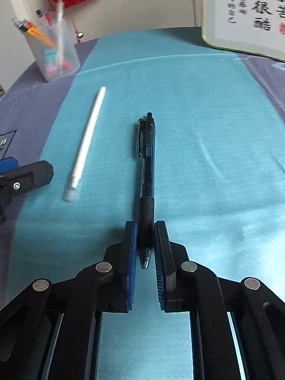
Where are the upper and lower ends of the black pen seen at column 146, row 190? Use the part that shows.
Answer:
column 147, row 112 and column 146, row 268
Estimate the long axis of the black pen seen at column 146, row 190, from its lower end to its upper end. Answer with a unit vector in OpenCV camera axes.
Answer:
[0.02, -0.84, 0.54]
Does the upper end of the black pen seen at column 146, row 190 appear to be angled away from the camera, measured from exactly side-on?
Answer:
Yes.
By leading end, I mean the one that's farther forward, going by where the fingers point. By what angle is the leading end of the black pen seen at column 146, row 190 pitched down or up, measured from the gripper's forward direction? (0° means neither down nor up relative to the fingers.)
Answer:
Up by 38 degrees.
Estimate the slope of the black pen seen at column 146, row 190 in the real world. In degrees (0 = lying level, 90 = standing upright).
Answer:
3 degrees.
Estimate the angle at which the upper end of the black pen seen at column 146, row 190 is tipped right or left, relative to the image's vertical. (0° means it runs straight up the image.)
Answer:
0 degrees.
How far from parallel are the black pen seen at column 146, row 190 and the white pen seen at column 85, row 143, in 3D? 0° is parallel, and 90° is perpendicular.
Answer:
2 degrees.
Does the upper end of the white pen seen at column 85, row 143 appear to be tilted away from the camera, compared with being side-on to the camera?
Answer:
Yes.
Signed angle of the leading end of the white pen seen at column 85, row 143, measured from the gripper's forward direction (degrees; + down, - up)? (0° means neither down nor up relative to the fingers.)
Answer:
-40
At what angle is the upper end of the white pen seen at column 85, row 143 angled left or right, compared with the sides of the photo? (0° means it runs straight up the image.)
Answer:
Right by 16 degrees.
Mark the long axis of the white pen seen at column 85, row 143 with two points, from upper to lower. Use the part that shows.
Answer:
column 103, row 86 and column 69, row 202
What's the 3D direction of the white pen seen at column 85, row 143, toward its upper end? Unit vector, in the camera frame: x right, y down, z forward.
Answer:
[0.04, -0.86, 0.51]
